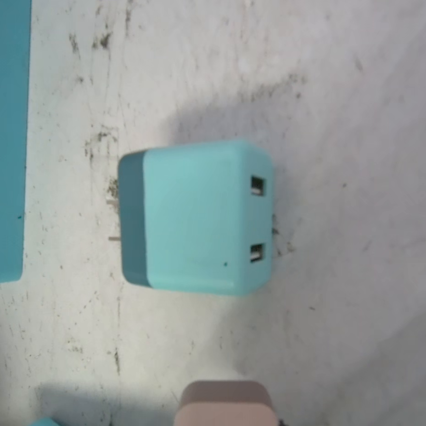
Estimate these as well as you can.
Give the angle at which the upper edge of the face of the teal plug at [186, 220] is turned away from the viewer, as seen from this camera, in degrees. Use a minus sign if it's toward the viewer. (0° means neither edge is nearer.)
-1
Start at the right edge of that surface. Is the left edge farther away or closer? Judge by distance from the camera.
farther away
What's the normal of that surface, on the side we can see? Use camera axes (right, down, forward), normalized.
[-0.49, 0.00, -0.87]
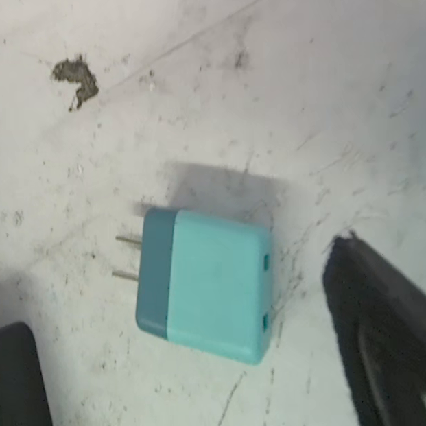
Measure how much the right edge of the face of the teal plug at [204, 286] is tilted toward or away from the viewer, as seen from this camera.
16° toward the viewer
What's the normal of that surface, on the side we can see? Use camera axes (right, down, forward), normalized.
[-0.25, 0.06, -0.97]
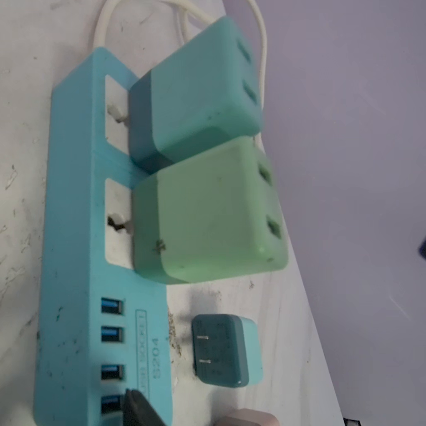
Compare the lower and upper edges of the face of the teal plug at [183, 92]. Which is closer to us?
the lower edge
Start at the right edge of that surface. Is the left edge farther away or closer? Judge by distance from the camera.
farther away
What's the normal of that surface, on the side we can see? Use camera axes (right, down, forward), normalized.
[-0.38, -0.29, -0.88]
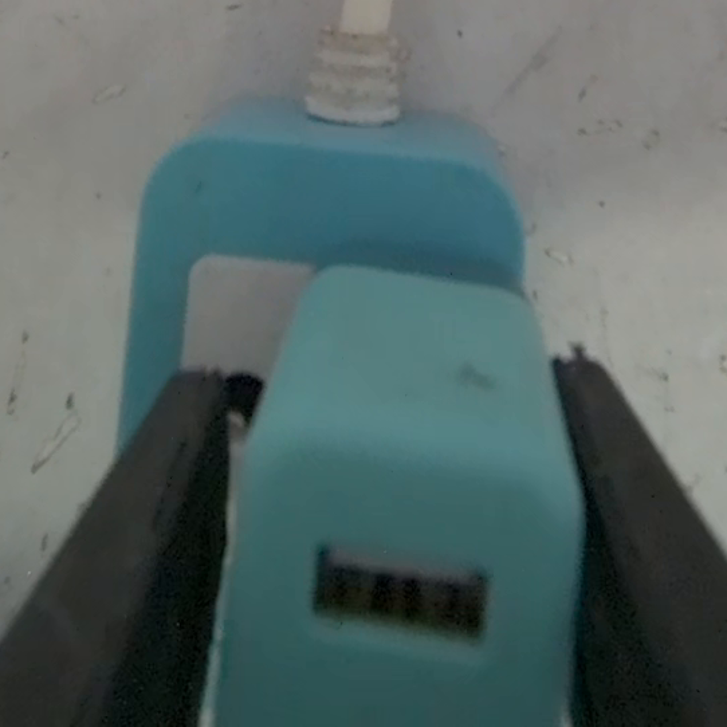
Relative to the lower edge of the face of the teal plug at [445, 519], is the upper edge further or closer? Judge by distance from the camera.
closer
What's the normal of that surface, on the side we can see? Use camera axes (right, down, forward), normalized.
[-0.07, 0.38, -0.92]
